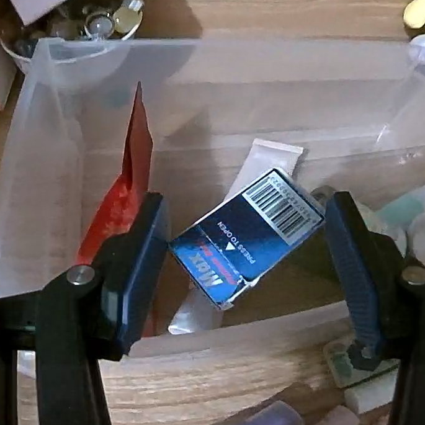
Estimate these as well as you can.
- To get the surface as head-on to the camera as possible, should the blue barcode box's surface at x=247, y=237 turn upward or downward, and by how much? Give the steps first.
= Normal (right, down, forward): x=-0.01, y=-0.37, z=-0.93
Result: Turn it 18 degrees downward.
